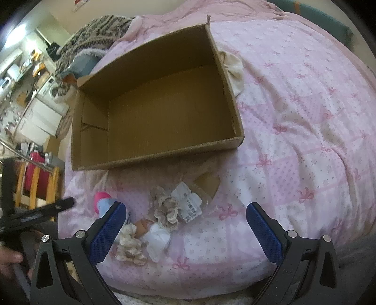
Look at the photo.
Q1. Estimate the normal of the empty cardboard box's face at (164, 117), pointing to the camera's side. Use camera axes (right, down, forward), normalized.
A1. (-0.29, -0.10, -0.95)

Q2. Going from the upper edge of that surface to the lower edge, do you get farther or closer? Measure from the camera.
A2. Closer.

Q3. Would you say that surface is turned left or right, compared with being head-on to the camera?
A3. Left.

